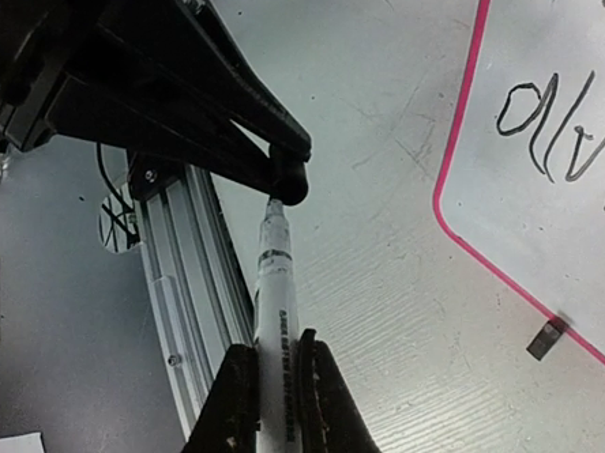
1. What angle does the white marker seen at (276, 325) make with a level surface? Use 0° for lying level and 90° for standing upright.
27°
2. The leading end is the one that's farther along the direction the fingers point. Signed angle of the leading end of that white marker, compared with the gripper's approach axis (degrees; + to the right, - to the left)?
0
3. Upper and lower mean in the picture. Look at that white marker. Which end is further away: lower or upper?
Upper
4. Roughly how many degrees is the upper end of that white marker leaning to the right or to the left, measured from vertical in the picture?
0°
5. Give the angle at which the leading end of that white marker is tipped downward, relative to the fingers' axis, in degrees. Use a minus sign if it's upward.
-3
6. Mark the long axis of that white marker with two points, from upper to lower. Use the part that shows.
(275, 199) and (277, 452)
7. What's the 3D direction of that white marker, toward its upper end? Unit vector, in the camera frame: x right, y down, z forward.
[-0.05, -0.67, 0.74]
